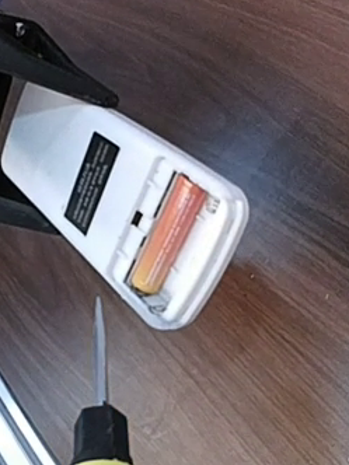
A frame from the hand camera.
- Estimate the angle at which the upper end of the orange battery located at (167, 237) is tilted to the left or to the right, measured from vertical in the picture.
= right by 28°
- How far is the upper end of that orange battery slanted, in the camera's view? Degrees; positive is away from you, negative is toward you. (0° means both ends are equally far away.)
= -20
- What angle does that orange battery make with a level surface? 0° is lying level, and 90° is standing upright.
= 23°
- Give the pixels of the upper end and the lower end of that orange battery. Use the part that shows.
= (196, 182) and (138, 291)
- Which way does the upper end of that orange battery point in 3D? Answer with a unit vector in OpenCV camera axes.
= [0.45, -0.84, -0.31]
